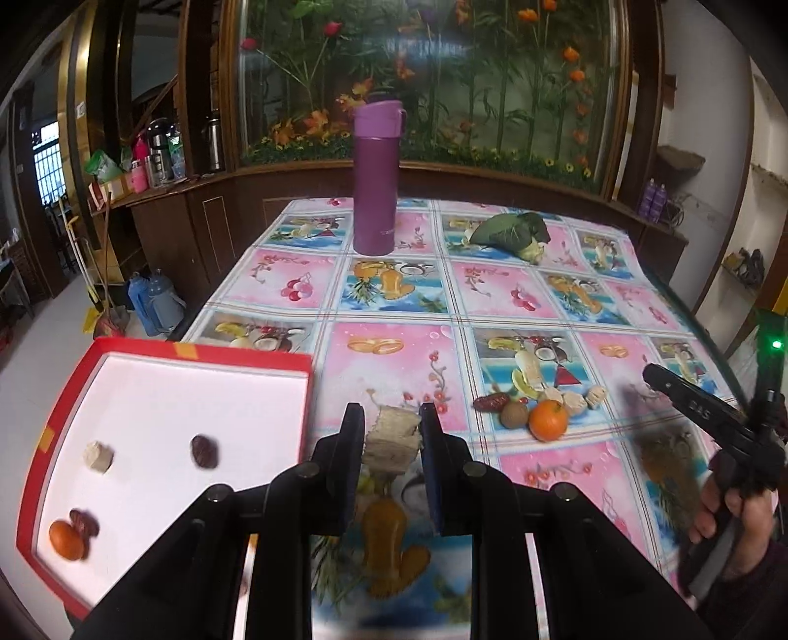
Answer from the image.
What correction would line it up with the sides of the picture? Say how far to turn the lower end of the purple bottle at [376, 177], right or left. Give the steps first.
Ends: lower [374, 255]; upper [378, 99]
Result: Turn it 2 degrees right.
